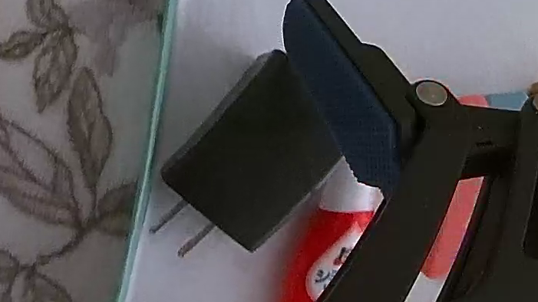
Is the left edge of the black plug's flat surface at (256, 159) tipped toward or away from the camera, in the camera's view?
Toward the camera.
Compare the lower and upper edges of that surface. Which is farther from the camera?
The lower edge.
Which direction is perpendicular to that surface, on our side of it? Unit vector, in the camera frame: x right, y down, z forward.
x=0.20, y=0.13, z=-0.97
